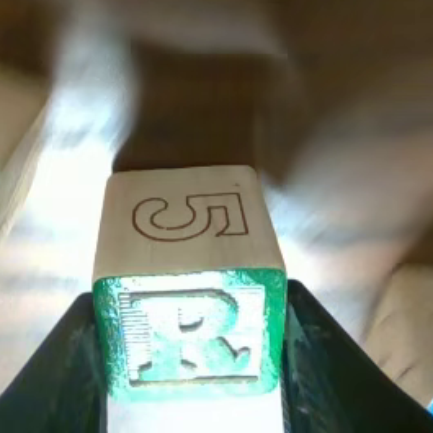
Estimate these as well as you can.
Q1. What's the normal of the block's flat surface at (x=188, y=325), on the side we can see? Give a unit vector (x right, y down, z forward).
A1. [0.05, 0.50, -0.87]

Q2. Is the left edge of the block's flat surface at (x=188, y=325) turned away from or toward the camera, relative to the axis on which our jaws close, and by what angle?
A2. 1° away

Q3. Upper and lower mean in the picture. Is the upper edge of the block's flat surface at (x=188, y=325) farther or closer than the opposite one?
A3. Closer

